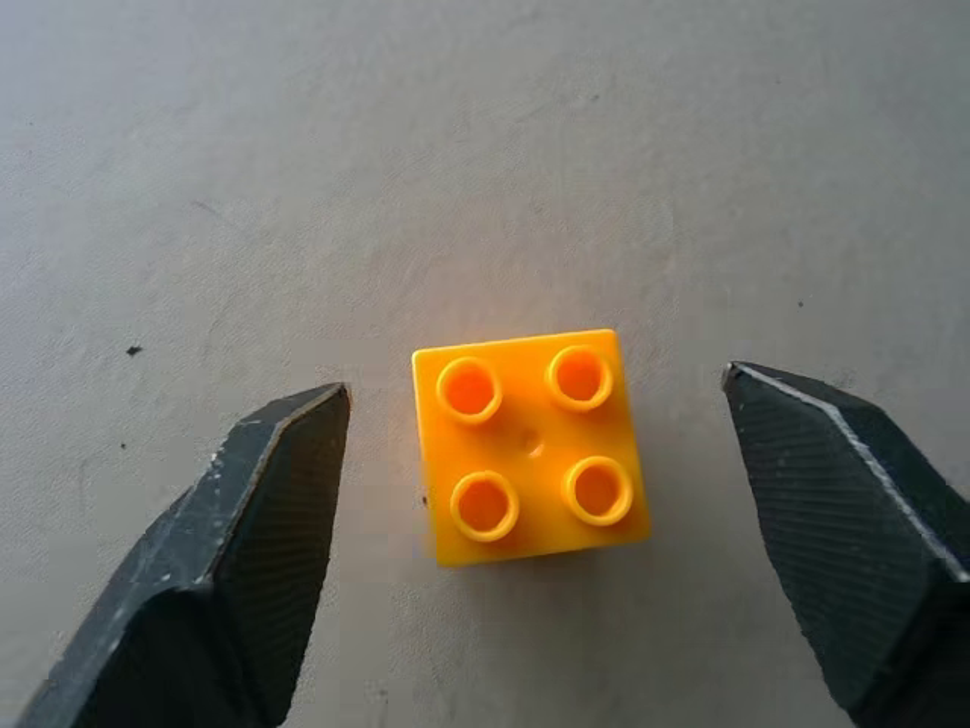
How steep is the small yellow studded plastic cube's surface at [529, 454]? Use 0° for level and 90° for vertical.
2°
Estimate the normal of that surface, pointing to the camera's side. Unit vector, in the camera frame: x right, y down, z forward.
x=0.05, y=-0.26, z=-0.97
